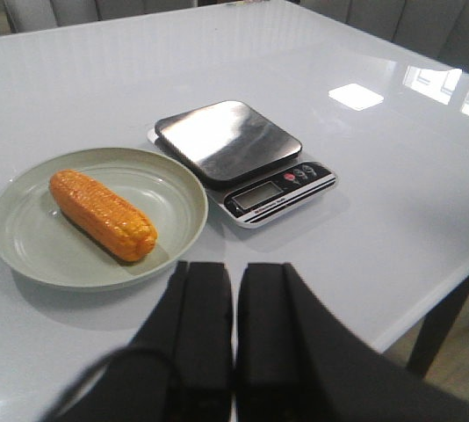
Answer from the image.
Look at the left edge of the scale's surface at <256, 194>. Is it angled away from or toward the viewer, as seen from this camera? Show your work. Normal (right, down, forward): x=0.14, y=-0.68, z=-0.72
Result: Toward the viewer.
